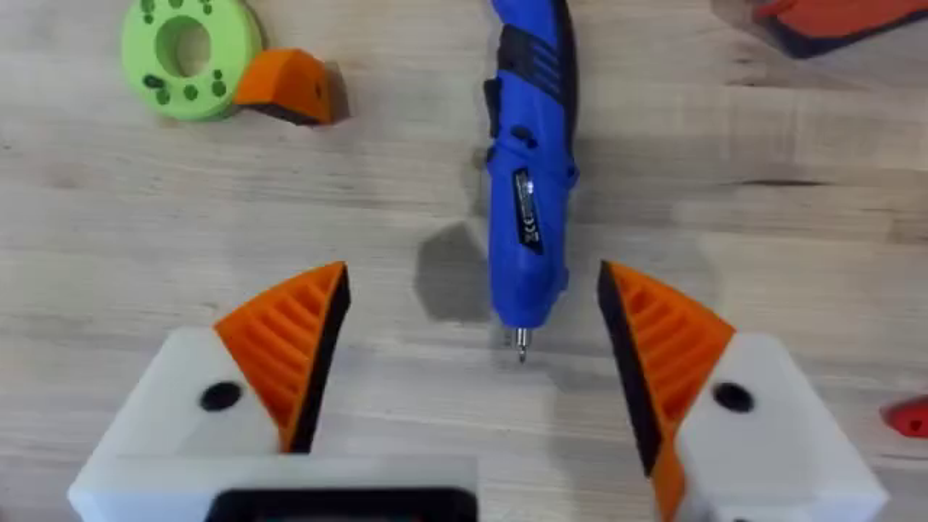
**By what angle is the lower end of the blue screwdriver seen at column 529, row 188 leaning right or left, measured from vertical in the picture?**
2° left

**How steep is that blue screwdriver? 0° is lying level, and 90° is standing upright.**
2°

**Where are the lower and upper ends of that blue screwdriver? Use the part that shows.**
column 523, row 361 and column 534, row 0

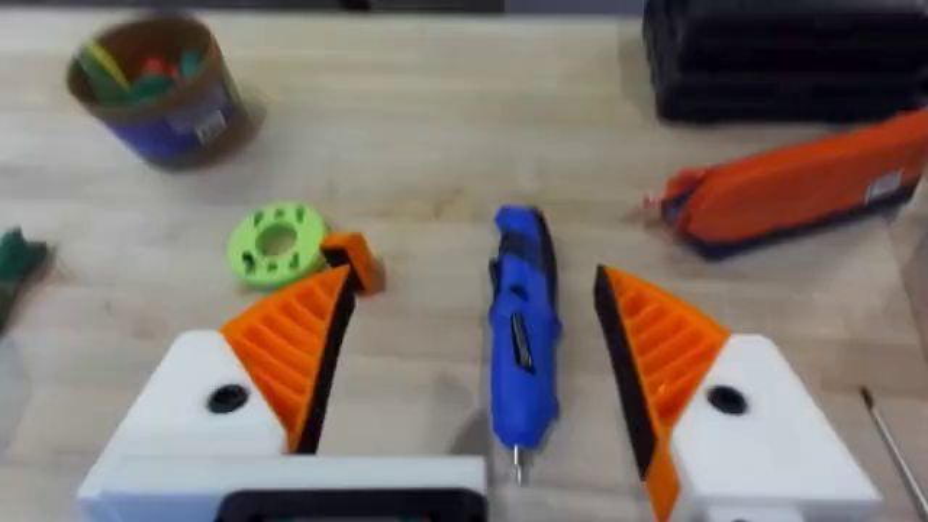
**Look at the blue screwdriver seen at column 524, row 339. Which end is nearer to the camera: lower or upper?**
the lower end

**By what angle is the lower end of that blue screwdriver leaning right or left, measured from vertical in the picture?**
1° left

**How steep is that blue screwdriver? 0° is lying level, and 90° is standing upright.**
0°

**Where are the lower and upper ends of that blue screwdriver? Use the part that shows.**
column 521, row 483 and column 526, row 206

